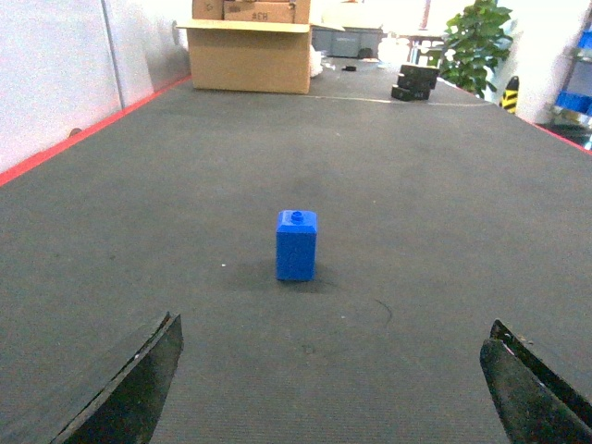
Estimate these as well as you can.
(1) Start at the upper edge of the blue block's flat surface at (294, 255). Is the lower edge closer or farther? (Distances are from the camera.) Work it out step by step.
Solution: Normal (right, down, forward): (-0.01, 0.50, -0.87)
Result: farther
